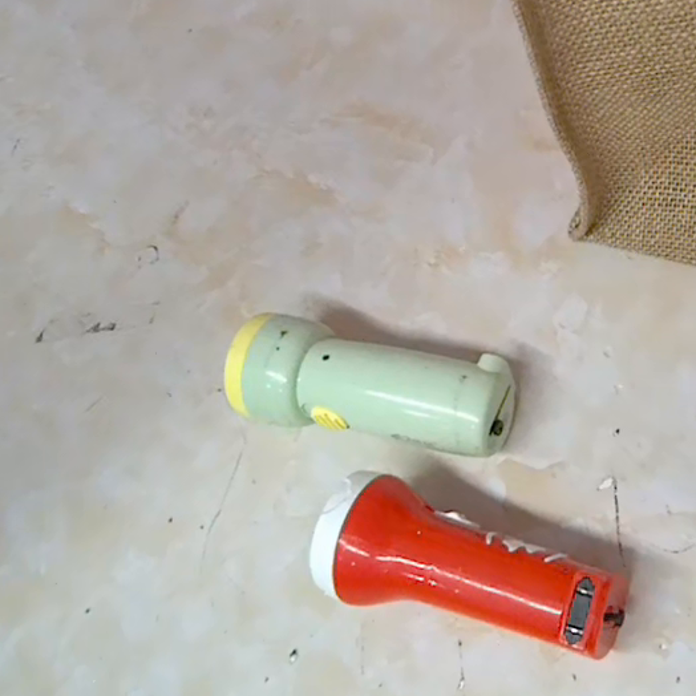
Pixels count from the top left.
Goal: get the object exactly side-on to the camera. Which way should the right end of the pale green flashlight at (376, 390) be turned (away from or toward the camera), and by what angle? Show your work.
Ends: right (513, 419); left (226, 358)
Axis, left to right (right, down, forward): x=0.84, y=0.17, z=-0.51
Result: turn it 29 degrees away from the camera
